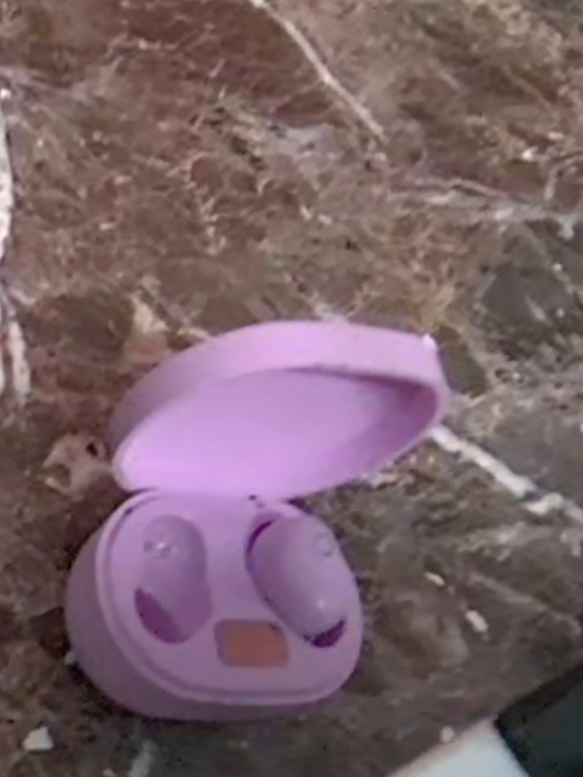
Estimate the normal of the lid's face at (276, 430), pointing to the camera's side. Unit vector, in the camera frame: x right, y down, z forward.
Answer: [0.28, 0.82, -0.49]
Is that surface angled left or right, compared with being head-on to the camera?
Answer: right
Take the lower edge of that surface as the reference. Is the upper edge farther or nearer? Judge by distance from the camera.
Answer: nearer
